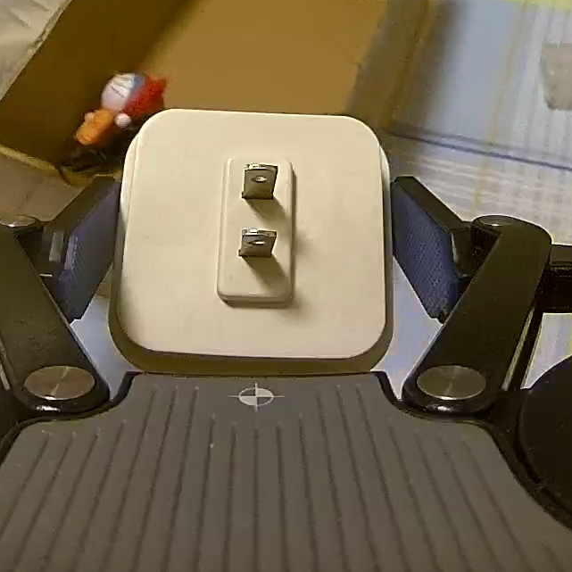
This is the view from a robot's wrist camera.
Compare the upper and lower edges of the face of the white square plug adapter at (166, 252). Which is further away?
Upper
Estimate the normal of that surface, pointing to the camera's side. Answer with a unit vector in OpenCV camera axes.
x=0.07, y=-0.28, z=-0.96
